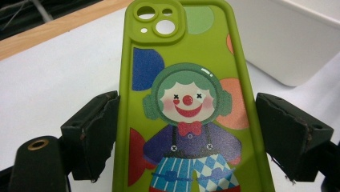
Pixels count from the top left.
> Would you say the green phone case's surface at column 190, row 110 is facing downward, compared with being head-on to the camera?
No.
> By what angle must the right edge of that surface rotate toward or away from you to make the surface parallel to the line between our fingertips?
Turn it toward me by 1°.
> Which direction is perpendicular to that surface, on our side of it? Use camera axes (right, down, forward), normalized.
(0.01, -0.35, -0.94)
